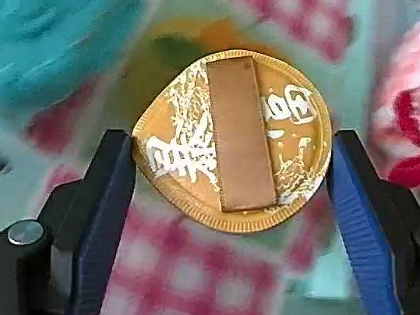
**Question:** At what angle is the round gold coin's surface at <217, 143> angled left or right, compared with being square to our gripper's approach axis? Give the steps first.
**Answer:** Normal (right, down, forward): x=-0.14, y=-0.21, z=-0.97
Fingers: x=0.02, y=-0.53, z=0.85
Result: Left by 10 degrees

